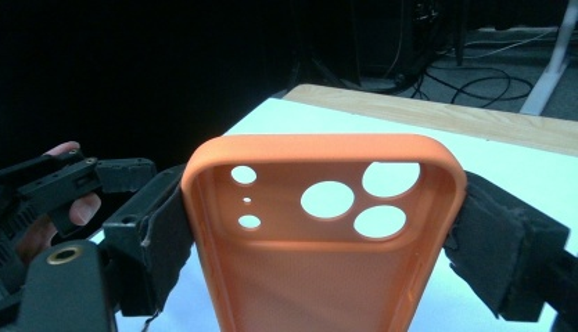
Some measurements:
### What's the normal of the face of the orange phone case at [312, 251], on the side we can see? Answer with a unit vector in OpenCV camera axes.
x=-0.04, y=0.45, z=-0.89

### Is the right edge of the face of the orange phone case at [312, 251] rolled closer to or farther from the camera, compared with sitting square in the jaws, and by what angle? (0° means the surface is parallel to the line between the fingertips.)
3° closer

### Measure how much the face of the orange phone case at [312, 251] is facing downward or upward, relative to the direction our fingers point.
9° down

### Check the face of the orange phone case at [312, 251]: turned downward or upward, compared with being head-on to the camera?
down

